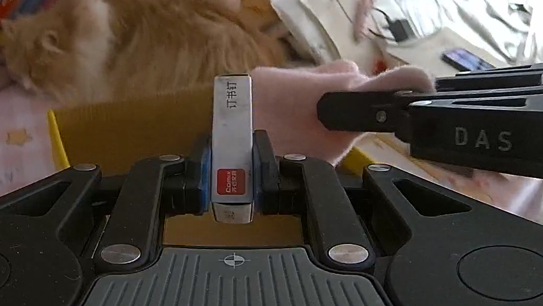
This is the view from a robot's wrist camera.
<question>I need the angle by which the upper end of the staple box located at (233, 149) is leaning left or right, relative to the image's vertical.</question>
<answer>0°</answer>
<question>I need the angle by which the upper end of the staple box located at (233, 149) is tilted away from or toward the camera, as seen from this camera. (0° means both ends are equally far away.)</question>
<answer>30° away from the camera</answer>
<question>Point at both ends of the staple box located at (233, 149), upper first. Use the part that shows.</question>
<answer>(233, 74) and (233, 224)</answer>
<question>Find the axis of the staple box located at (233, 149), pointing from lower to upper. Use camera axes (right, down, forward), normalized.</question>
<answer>x=-0.06, y=-0.88, z=0.46</answer>
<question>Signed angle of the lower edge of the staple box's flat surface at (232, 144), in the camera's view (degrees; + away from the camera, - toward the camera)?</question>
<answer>-29</answer>
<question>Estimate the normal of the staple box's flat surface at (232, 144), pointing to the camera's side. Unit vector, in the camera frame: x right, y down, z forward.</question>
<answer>x=0.04, y=-0.47, z=-0.88</answer>
